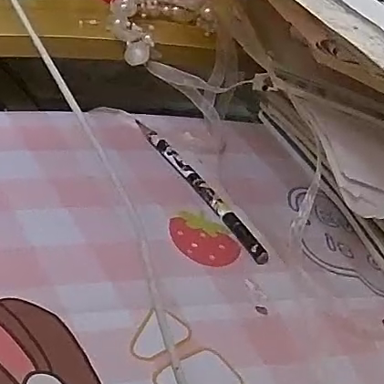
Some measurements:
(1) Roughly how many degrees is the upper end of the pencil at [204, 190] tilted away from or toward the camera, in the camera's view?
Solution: Away from the camera by 41°.
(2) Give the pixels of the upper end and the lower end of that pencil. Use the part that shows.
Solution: [137, 121] and [266, 263]
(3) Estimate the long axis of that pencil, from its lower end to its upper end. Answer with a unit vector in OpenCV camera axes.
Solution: x=-0.53, y=-0.55, z=0.65
